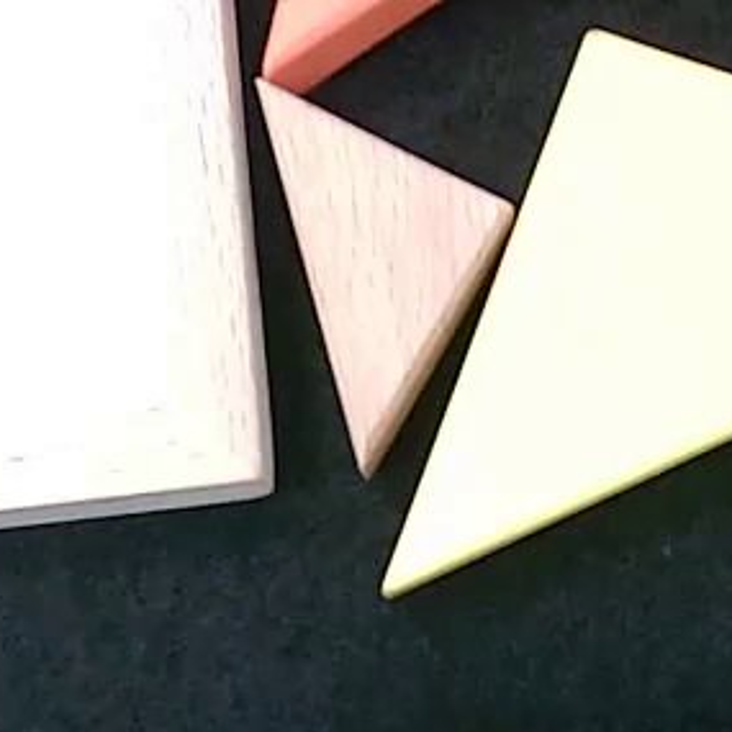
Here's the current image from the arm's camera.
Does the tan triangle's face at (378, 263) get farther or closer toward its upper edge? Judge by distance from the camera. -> farther
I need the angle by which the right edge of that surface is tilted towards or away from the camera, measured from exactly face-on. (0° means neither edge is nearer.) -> 4 deg towards
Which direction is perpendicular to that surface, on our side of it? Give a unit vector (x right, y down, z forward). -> (-0.08, -0.28, -0.96)
